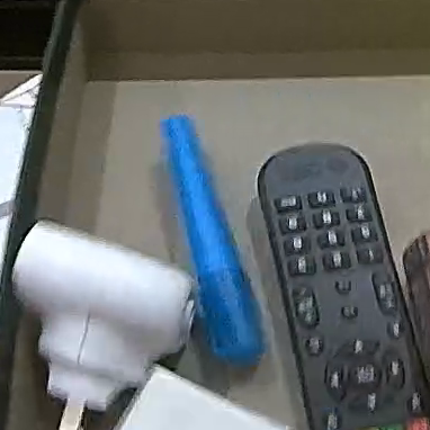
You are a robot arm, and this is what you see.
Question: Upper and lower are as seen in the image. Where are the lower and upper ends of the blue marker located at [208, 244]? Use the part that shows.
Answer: [245, 372] and [174, 115]

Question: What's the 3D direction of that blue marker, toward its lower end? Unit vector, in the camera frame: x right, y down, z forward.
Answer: (0.23, 0.85, -0.46)

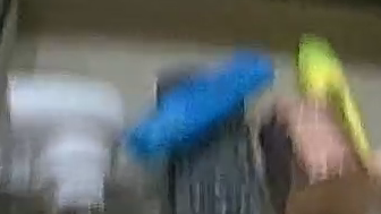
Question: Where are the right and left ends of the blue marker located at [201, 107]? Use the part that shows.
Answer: [270, 59] and [132, 155]

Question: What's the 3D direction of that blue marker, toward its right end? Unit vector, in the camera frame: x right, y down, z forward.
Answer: (0.60, -0.41, 0.69)

